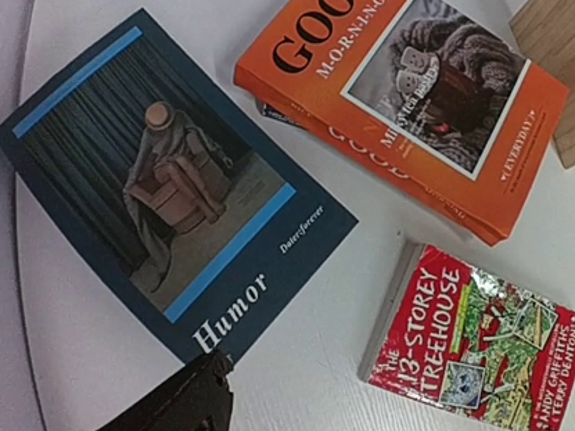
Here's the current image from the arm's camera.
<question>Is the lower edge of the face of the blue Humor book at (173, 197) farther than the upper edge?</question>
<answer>no</answer>
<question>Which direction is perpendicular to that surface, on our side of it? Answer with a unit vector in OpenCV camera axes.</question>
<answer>[0.10, -0.22, -0.97]</answer>
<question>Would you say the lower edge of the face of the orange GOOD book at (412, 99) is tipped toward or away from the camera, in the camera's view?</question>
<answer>toward</answer>
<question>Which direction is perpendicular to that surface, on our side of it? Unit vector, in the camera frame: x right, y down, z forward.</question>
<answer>[0.06, -0.13, -0.99]</answer>
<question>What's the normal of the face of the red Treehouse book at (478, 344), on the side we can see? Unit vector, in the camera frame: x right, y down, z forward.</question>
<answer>[0.09, -0.18, -0.98]</answer>
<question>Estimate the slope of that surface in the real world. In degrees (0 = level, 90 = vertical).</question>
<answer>3°</answer>
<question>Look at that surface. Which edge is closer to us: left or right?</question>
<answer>left</answer>
